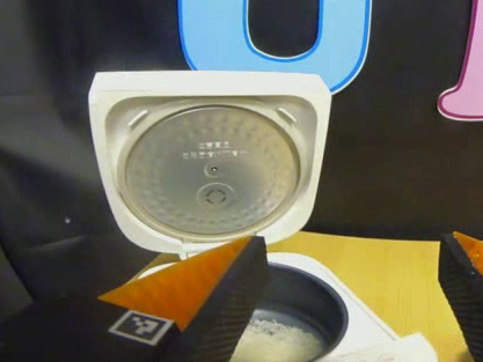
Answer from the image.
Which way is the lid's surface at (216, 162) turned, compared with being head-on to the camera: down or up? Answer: Down.
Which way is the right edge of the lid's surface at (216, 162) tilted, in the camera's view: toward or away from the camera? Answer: Away.
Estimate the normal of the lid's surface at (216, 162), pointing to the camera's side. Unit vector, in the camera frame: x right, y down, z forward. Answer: [0.24, 0.64, -0.73]
